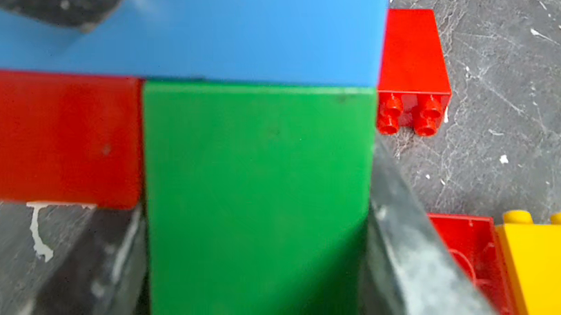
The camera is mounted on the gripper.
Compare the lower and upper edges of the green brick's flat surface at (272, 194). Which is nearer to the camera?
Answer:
Upper.
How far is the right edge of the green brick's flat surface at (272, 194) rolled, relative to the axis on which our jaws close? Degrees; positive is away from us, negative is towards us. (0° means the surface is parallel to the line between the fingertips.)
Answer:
2
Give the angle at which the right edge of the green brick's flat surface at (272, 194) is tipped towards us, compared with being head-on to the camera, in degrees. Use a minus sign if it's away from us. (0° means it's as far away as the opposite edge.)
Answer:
-5
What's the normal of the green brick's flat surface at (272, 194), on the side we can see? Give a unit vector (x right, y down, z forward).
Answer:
[0.09, 0.63, -0.78]
